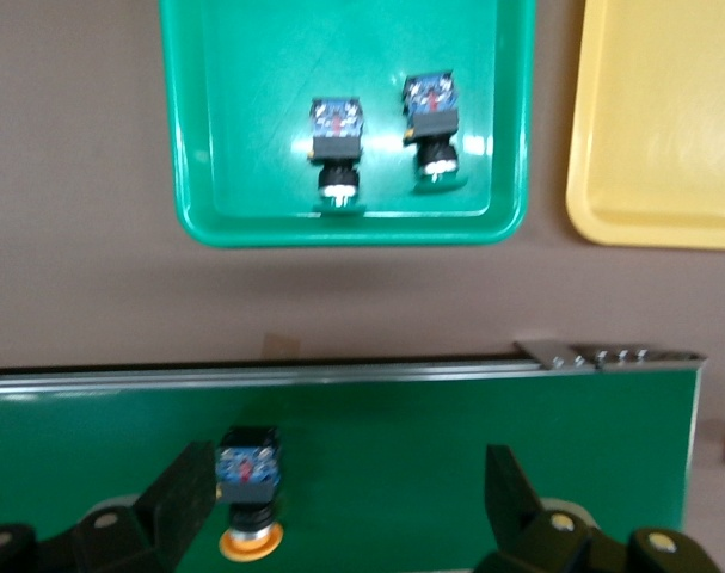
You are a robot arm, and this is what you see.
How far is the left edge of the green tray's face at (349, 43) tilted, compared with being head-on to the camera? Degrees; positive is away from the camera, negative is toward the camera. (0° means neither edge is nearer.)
2
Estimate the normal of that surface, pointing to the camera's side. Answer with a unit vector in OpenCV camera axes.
(-0.01, 0.18, -0.98)
